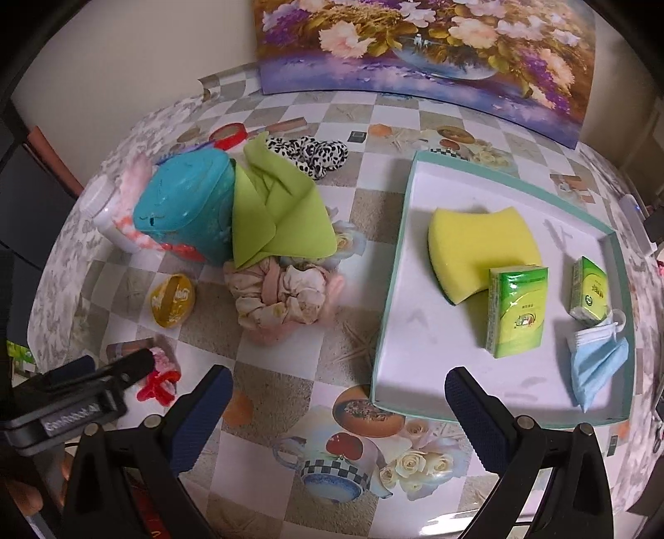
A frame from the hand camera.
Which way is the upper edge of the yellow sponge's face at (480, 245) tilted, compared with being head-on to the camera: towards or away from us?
away

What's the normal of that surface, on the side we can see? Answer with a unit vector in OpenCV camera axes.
(-0.13, -0.41, -0.90)

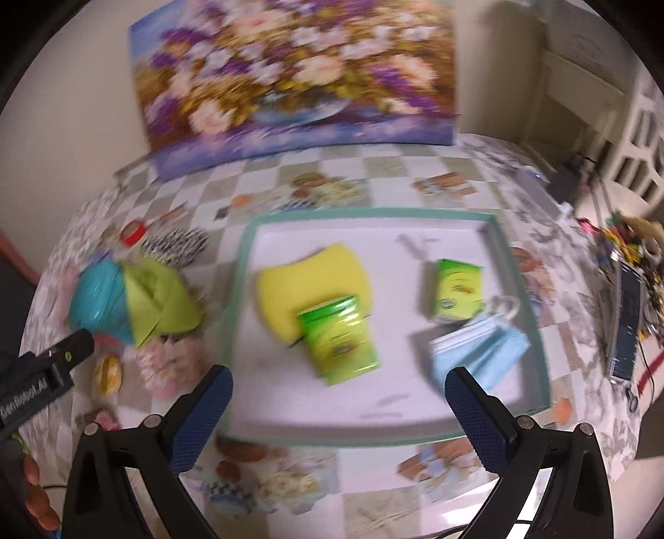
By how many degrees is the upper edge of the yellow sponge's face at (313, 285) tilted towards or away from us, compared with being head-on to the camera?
away by 30 degrees

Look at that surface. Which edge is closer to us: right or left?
right

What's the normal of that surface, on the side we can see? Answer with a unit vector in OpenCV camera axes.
(-0.09, -0.54, -0.84)

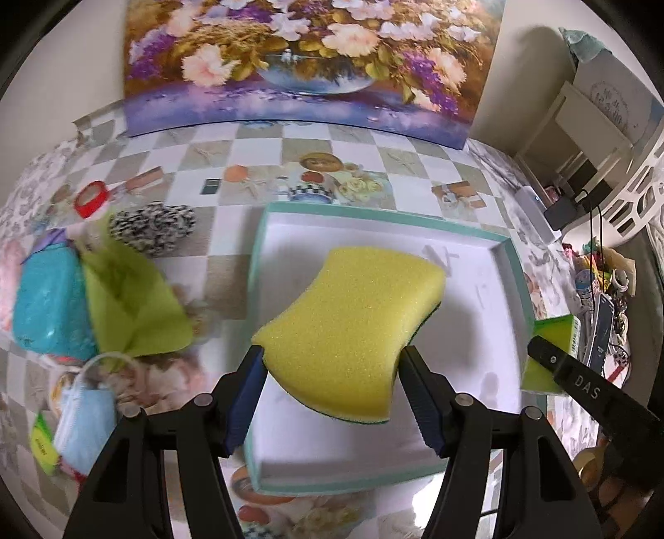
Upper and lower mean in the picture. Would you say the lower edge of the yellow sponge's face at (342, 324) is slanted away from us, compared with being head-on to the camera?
nope

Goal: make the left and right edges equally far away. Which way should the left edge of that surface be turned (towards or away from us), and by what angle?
turn it towards us by 9 degrees

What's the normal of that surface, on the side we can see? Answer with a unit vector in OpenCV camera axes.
(-0.17, -0.73, -0.66)

